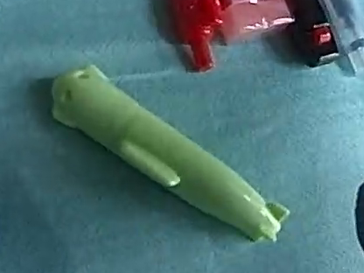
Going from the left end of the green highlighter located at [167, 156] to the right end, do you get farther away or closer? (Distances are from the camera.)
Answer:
farther away
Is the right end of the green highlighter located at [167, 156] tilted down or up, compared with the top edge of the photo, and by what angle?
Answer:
34 degrees down
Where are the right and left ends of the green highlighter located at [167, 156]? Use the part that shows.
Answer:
[280, 230] and [57, 77]
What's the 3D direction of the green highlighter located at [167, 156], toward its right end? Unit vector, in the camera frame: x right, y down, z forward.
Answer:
[0.81, 0.56, 0.18]
